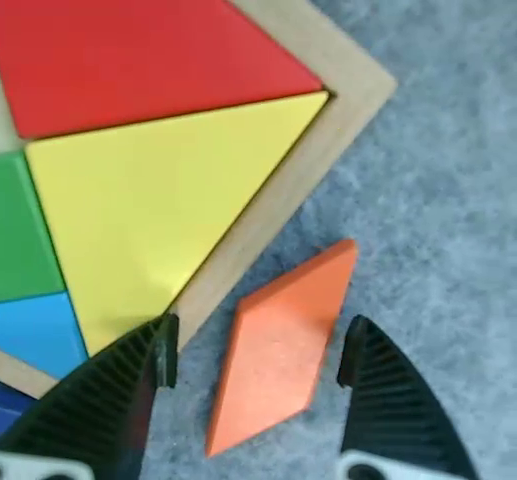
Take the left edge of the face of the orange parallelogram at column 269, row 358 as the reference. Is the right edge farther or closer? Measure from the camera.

farther

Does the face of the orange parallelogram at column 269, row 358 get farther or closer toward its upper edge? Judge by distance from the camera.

closer

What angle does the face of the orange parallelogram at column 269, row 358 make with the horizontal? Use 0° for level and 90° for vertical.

3 degrees

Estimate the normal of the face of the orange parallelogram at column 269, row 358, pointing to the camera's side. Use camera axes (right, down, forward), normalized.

(0.14, 0.38, -0.92)

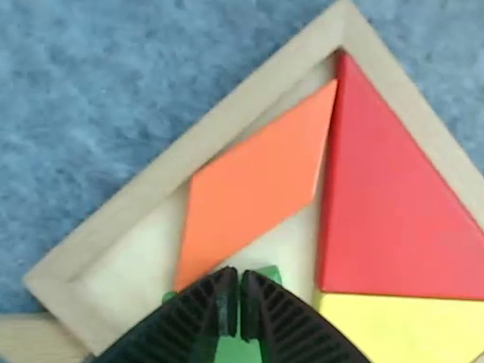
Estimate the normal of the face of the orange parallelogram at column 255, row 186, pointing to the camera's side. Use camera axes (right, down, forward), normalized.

(0.03, 0.07, -1.00)

